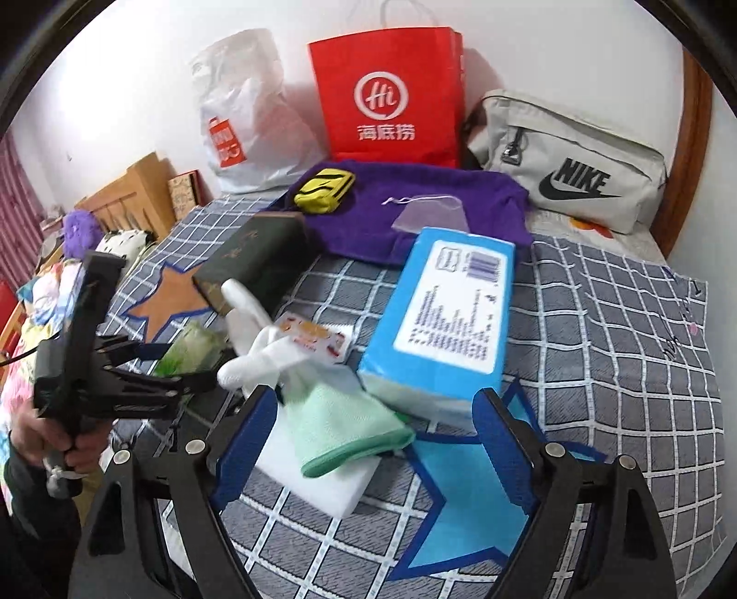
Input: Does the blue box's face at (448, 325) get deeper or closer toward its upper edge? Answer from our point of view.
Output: Deeper
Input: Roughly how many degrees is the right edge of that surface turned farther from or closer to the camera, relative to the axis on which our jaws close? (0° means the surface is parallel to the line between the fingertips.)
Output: 7 deg closer
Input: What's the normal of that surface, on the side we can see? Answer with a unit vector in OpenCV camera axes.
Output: x=-0.14, y=-0.65, z=-0.75
